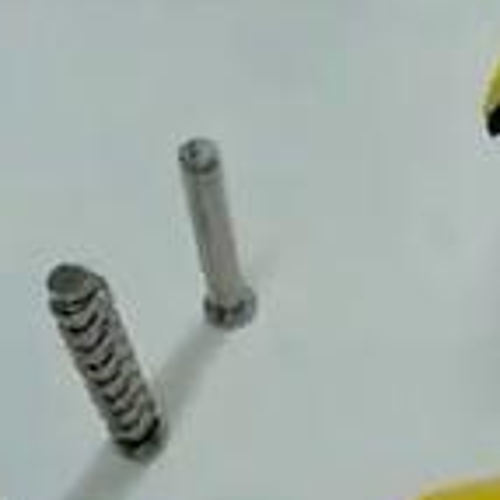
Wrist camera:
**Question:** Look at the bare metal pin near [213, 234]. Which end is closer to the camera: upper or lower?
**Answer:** Upper.

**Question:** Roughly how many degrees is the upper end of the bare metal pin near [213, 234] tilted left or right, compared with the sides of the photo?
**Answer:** 12° left.

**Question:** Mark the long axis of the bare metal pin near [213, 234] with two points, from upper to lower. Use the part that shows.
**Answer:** [196, 140] and [234, 327]

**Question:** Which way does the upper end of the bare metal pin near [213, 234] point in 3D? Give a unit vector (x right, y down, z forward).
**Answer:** (-0.13, -0.74, -0.66)

